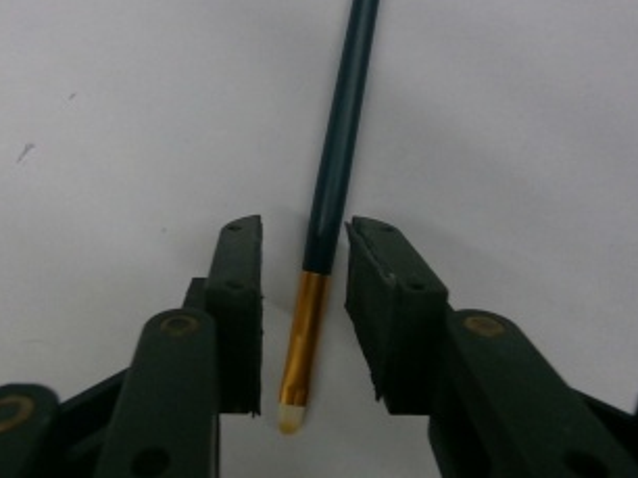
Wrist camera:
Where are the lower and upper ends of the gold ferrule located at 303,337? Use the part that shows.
291,405 and 315,273
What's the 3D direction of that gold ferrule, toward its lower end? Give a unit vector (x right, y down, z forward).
(-0.17, 0.98, 0.09)
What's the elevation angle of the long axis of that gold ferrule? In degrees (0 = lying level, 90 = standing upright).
0°.
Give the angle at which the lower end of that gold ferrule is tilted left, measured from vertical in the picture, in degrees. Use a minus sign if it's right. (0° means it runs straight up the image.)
10
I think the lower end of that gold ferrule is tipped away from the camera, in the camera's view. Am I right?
Yep.
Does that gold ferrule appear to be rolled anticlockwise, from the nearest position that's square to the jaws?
Nope.
